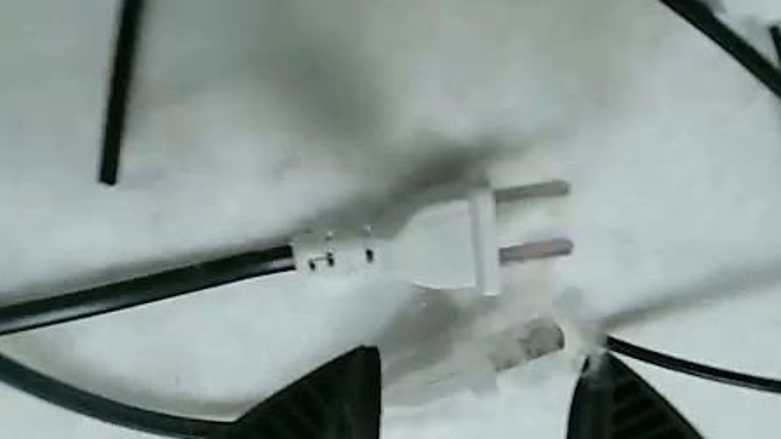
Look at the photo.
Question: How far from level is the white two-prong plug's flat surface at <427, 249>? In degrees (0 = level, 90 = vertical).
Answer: 5 degrees

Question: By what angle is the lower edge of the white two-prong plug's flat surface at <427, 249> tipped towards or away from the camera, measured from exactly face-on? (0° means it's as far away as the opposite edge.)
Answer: 22 degrees away

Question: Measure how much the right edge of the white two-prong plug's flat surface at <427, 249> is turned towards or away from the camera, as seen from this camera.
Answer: 16 degrees away

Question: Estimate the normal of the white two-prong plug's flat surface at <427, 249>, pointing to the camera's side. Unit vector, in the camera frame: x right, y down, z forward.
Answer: x=0.21, y=0.33, z=-0.92

